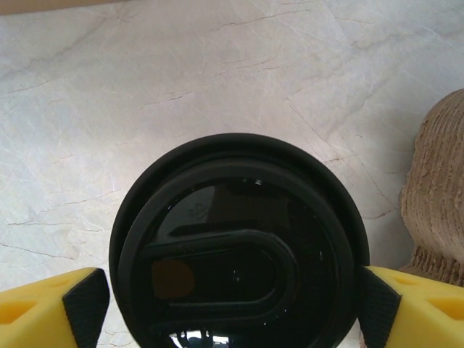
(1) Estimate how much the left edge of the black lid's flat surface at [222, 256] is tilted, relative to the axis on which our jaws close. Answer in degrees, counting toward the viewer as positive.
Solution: -1
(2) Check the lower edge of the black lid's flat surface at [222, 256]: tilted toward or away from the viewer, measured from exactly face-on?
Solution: away
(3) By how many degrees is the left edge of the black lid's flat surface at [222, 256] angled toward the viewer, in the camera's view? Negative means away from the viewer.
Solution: -2
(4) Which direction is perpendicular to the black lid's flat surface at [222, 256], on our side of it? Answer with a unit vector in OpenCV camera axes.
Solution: x=0.00, y=0.07, z=-1.00
